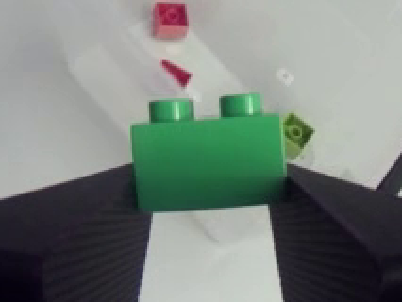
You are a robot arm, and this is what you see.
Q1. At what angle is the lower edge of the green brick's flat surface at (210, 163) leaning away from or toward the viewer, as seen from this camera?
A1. 9° away.

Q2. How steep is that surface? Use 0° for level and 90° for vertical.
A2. 32°.

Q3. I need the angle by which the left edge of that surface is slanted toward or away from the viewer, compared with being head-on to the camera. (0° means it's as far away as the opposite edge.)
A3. 2° toward.

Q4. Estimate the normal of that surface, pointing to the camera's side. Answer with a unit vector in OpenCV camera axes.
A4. x=0.01, y=0.13, z=-0.99

